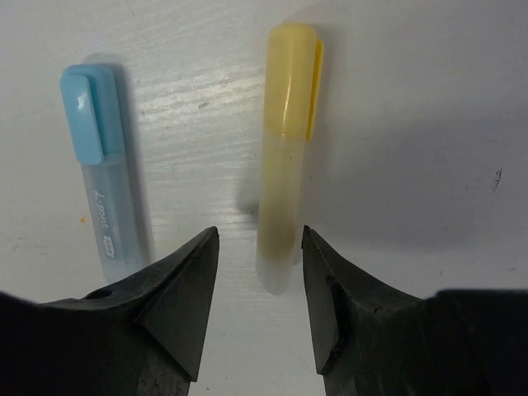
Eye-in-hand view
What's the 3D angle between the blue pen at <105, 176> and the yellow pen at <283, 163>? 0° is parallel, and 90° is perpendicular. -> 2 degrees
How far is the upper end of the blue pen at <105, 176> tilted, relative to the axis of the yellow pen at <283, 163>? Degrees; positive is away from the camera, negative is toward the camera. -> 0
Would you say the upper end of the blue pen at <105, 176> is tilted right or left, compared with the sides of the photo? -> Left
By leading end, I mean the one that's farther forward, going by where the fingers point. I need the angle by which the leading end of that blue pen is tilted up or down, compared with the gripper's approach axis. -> Up by 64 degrees
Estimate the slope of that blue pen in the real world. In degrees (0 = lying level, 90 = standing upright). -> 3 degrees
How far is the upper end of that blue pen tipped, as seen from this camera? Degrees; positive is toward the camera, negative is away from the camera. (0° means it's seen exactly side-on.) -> 21
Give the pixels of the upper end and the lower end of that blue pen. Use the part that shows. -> <86, 64> and <124, 279>
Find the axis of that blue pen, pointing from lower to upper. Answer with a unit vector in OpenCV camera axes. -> x=0.03, y=-0.91, z=-0.41
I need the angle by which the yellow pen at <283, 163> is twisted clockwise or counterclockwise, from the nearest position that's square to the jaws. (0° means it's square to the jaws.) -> Clockwise by 4 degrees
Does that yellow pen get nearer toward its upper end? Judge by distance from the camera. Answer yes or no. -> Yes
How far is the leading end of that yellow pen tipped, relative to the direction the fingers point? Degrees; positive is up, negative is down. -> 63
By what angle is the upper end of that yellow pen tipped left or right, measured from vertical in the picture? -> Right by 5 degrees
